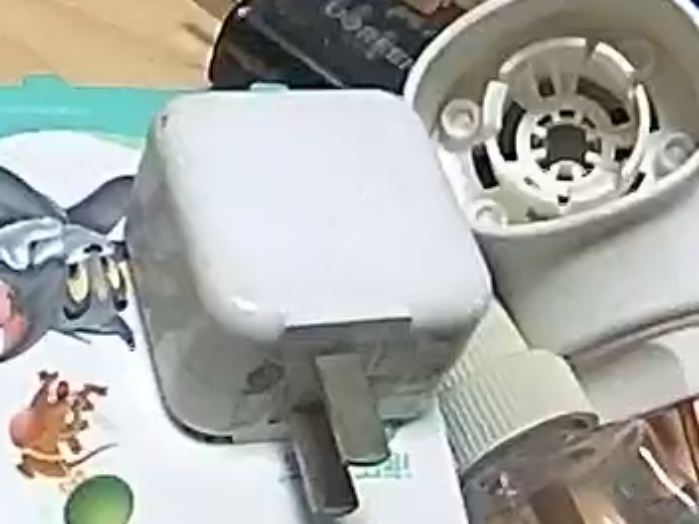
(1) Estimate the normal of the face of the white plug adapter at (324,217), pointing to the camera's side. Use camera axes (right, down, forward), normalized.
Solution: (0.28, -0.60, -0.75)
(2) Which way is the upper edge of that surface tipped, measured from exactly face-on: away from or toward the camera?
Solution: Away.
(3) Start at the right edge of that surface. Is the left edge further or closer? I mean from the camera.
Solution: Closer.
